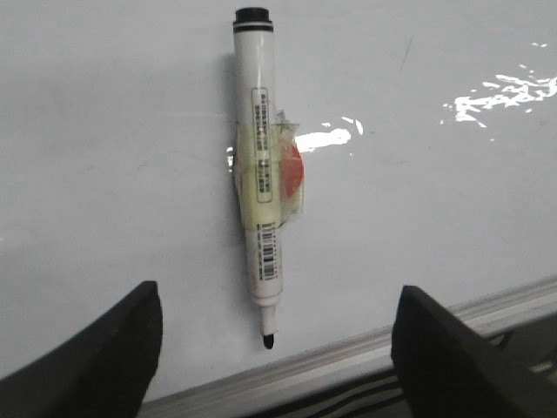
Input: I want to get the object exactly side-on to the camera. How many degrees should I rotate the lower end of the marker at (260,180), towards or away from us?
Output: Turn it towards us by 12°.
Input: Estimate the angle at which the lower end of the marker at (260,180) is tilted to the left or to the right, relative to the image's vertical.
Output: Right by 3°.
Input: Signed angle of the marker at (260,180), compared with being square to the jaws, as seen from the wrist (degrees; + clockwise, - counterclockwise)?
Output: -5
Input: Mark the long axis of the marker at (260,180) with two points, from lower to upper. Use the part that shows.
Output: (268,348) and (251,8)
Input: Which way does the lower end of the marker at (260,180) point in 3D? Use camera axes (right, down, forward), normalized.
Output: x=0.04, y=0.97, z=0.25
